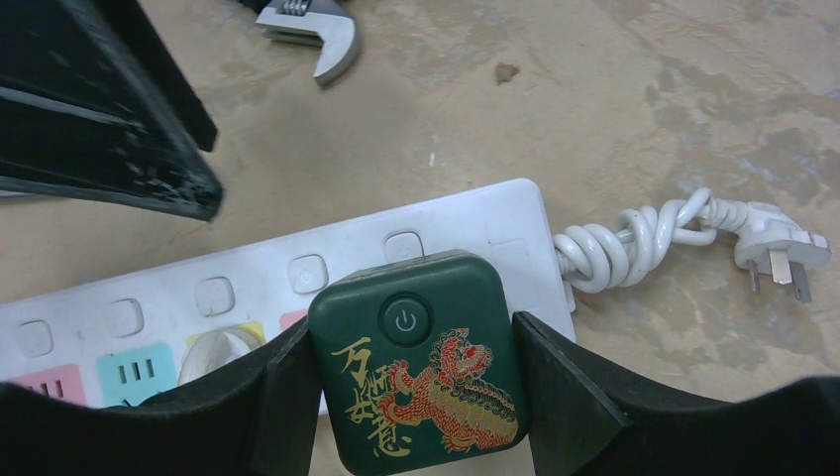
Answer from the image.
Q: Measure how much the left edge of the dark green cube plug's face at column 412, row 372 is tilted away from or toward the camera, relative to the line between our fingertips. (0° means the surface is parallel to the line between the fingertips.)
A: 0 degrees
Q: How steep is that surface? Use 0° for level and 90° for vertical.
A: 19 degrees
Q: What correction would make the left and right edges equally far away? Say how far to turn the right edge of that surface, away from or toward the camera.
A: turn it 2 degrees away from the camera
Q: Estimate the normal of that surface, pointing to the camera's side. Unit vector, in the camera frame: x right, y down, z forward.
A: x=-0.01, y=-0.06, z=-1.00
